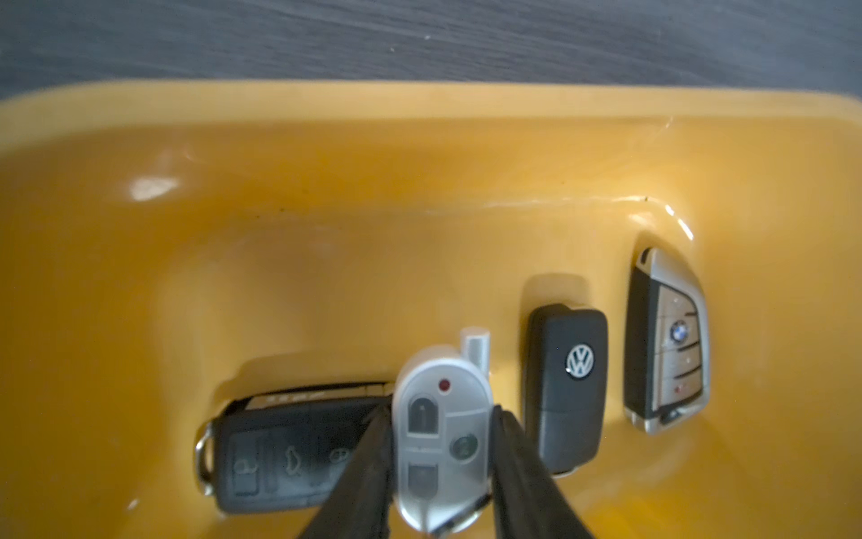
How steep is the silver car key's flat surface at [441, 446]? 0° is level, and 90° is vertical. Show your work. Normal (right, down, forward): (0.01, 0.05, -1.00)
Up: (0.22, 0.04, -0.97)
Result: 12°
